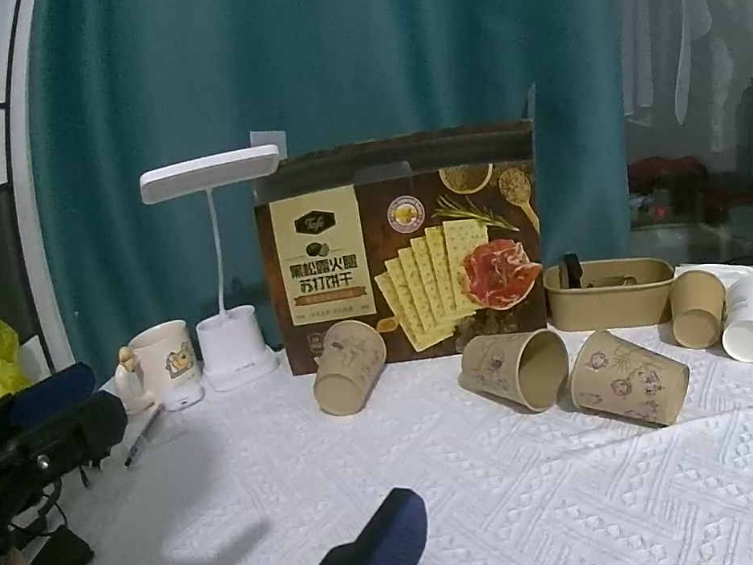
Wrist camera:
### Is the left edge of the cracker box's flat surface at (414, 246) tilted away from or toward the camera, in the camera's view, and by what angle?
8° away from the camera

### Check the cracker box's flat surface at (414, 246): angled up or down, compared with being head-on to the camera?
down

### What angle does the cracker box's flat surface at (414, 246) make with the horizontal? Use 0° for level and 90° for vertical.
89°

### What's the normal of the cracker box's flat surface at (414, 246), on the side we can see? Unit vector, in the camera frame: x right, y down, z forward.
x=-0.20, y=0.27, z=-0.94

